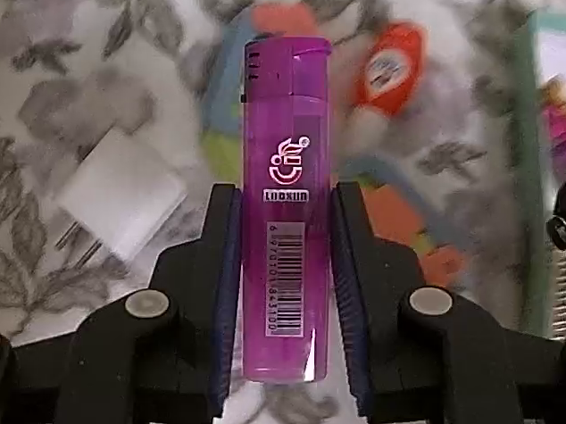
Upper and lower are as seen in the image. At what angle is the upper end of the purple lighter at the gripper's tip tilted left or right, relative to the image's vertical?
0°
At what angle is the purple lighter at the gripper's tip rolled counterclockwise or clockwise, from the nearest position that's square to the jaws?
0°
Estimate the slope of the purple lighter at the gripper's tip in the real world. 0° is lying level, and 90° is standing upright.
15°
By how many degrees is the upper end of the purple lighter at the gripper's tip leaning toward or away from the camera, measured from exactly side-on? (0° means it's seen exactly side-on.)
toward the camera by 2°
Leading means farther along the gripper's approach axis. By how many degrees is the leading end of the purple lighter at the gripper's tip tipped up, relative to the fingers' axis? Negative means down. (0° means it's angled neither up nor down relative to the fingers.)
60
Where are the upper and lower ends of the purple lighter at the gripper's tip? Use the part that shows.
287,35 and 285,385
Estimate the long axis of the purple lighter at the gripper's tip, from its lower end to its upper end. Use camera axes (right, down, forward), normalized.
x=0.01, y=-1.00, z=-0.03
